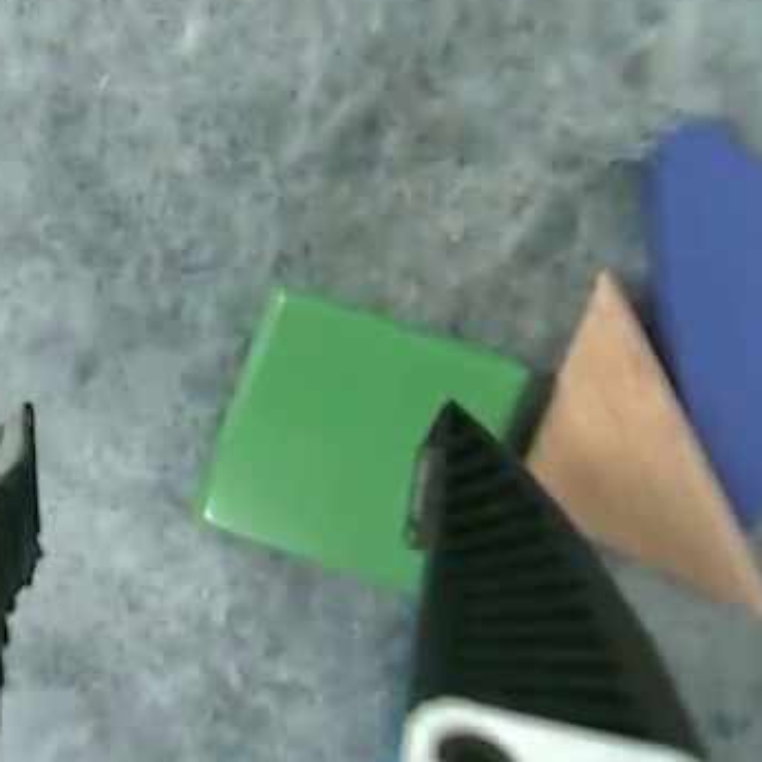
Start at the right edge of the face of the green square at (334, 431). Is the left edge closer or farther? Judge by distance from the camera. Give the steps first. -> Normal (right, down, forward): (0.18, 0.28, -0.94)
Result: closer
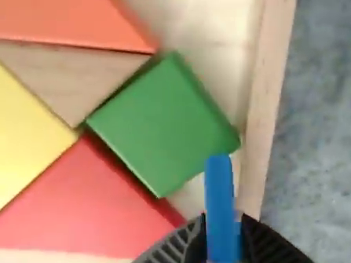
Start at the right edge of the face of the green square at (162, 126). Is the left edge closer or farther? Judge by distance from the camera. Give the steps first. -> Normal (right, down, forward): (-0.13, 0.36, -0.92)
Result: farther
